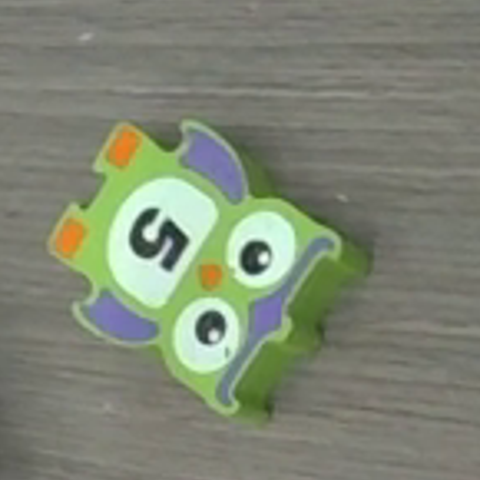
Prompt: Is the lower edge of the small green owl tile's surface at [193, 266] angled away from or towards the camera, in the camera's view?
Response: towards the camera

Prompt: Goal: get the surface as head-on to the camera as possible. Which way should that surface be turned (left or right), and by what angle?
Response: turn it right by 28 deg

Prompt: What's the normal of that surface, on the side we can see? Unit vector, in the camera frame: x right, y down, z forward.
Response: (-0.42, -0.24, -0.87)

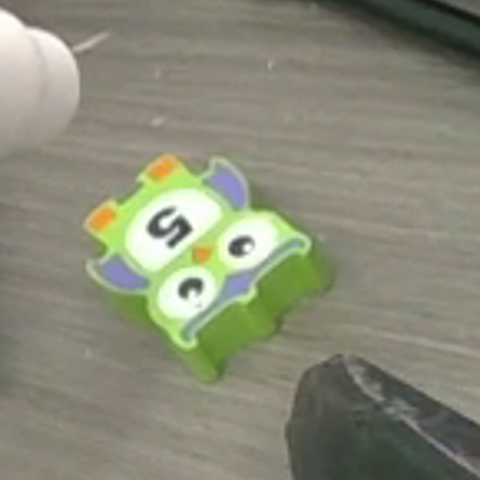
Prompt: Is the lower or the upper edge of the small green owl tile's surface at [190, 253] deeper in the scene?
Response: the upper edge

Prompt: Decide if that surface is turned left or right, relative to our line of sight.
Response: left

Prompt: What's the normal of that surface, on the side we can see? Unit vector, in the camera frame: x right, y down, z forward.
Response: (-0.35, -0.59, -0.73)

